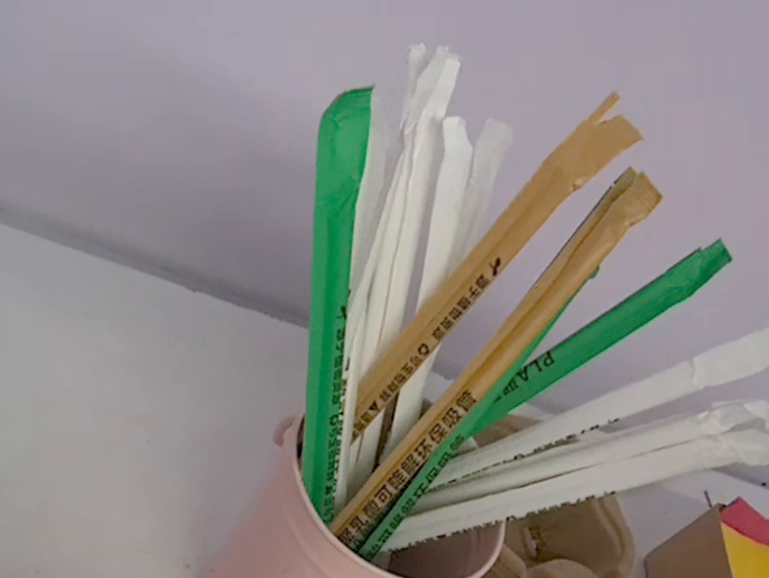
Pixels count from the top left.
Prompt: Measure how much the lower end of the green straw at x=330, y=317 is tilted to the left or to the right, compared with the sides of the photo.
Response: Left by 4 deg

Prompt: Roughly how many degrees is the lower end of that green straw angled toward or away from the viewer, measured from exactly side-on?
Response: Away by 32 deg

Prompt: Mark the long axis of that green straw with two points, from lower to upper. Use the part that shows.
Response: x=317, y=517 and x=344, y=86

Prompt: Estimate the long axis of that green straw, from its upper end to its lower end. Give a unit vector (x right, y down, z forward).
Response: x=-0.09, y=0.87, z=0.48

